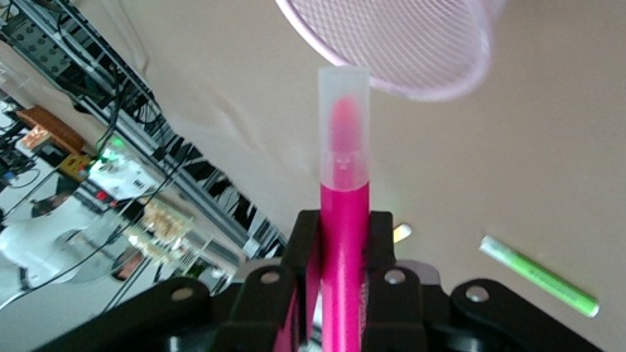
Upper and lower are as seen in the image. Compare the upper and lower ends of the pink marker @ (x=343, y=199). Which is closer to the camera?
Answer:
the upper end
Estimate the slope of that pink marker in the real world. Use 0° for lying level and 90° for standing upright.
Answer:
43 deg
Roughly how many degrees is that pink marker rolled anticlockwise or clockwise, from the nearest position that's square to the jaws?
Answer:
2 deg clockwise
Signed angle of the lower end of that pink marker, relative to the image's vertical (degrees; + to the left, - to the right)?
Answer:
1
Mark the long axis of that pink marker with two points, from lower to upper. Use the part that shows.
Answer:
(x=341, y=351) and (x=345, y=67)
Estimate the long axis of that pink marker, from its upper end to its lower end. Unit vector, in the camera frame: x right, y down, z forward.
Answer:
(0.00, 0.96, 0.28)
